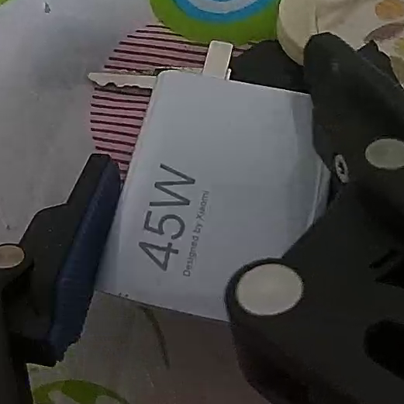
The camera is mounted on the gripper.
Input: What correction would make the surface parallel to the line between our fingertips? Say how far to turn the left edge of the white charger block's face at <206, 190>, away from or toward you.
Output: Turn it toward me by 2 degrees
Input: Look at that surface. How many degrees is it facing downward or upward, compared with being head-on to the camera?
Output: Upward by 20 degrees
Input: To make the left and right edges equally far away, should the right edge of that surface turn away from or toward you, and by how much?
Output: Turn it away from me by 3 degrees
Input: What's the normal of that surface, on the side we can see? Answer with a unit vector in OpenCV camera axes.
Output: [-0.05, -0.32, -0.95]
